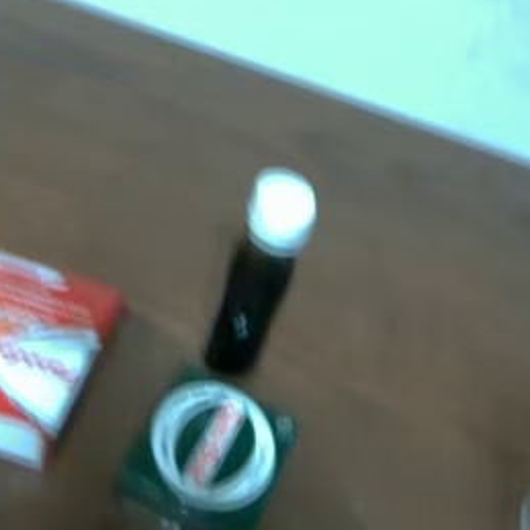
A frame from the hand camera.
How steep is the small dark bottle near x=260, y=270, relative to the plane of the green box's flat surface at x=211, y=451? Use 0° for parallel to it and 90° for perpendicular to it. 77°
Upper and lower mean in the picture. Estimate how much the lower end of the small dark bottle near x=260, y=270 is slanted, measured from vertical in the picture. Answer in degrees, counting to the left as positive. 19
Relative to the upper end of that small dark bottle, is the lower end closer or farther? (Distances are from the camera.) farther
